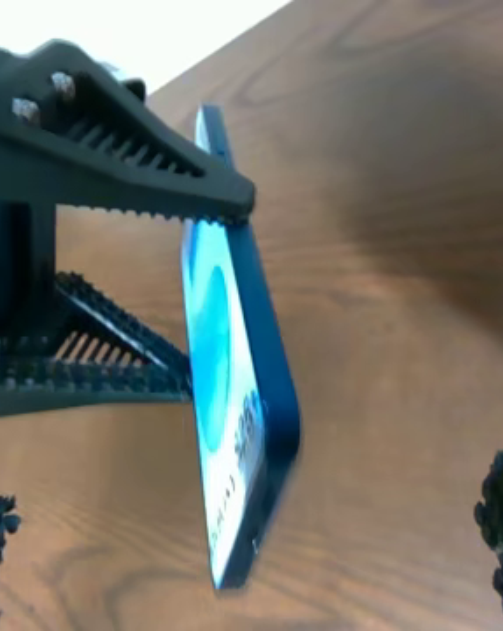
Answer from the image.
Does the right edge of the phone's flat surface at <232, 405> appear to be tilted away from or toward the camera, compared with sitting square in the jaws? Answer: Toward the camera
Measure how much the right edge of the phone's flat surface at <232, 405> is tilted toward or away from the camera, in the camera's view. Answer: Toward the camera by 78 deg
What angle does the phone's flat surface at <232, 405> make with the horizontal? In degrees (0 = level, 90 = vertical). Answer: 35 deg
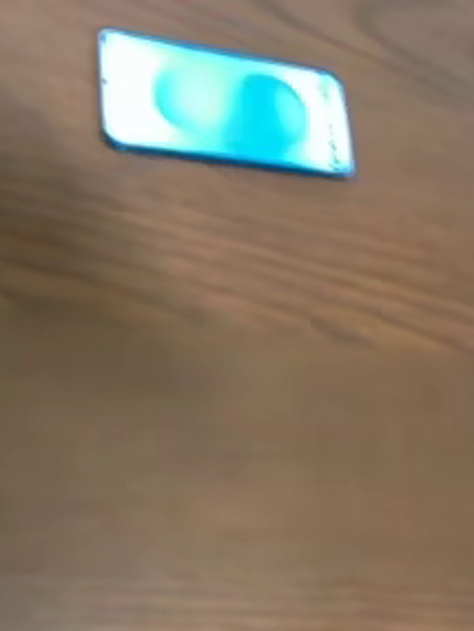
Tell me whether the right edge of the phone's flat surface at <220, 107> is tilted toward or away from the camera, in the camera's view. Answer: Away from the camera
